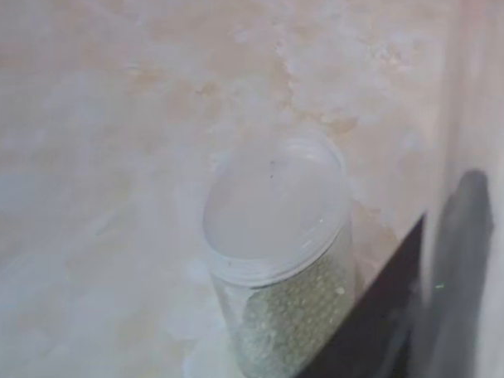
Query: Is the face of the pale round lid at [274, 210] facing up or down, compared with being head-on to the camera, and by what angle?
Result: 29° up
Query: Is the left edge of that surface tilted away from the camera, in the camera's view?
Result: yes
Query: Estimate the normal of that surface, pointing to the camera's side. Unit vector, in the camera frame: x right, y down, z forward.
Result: [-0.16, -0.51, -0.84]
